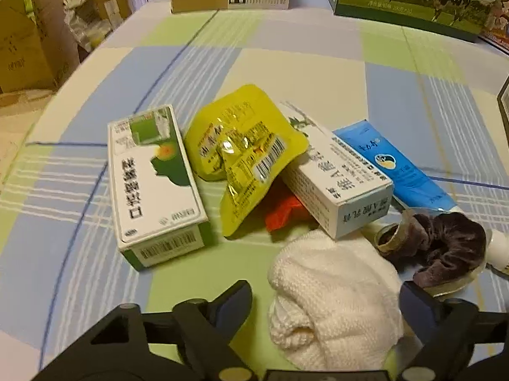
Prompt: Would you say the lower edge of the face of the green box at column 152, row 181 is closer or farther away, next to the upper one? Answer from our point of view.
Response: Closer

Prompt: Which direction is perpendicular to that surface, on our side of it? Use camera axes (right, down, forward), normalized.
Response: (-0.01, -0.60, -0.80)

